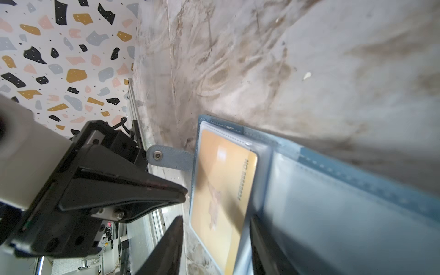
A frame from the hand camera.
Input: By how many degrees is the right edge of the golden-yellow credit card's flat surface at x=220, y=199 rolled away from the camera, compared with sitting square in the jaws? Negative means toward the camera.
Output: -51
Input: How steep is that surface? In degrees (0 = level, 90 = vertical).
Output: 3 degrees
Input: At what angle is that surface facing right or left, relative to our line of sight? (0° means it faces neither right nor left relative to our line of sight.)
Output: Left by 52 degrees
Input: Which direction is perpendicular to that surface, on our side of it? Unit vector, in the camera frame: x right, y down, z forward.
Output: (-0.76, 0.02, -0.65)
